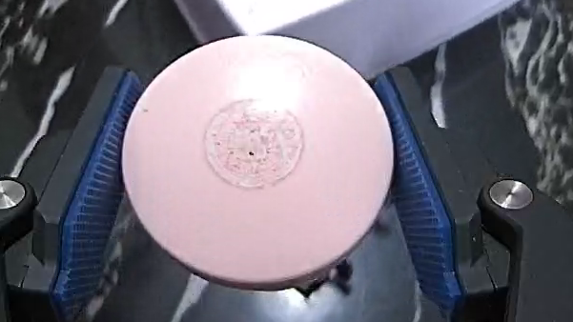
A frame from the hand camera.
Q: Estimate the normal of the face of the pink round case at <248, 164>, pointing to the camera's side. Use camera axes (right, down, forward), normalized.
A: (-0.02, -0.30, -0.95)
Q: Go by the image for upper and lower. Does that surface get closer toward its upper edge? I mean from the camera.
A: no
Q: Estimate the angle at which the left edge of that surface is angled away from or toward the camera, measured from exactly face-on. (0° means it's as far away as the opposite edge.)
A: away from the camera by 5°
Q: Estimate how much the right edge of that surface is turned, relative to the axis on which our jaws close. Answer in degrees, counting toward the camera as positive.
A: 4
